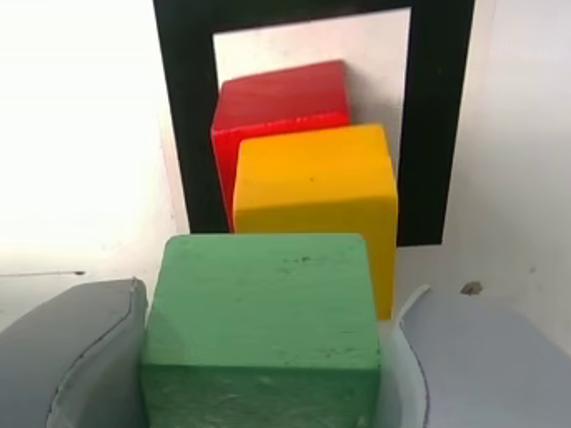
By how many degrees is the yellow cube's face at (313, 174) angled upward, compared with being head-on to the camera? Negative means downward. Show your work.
Normal (right, down, forward): (-0.09, -0.82, -0.57)
Result: 58

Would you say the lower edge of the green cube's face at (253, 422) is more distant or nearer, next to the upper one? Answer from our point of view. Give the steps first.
Normal (right, down, forward): (-0.01, 0.46, -0.89)
Result: more distant

